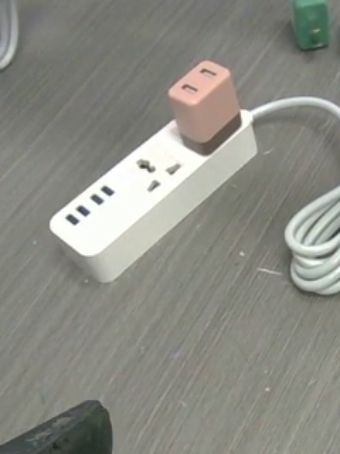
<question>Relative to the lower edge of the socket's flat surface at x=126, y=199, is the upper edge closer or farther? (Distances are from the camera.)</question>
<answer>farther</answer>
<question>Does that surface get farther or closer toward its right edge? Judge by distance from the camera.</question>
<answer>closer</answer>
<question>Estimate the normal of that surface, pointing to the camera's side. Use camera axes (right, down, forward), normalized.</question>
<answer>x=-0.24, y=-0.62, z=-0.74</answer>
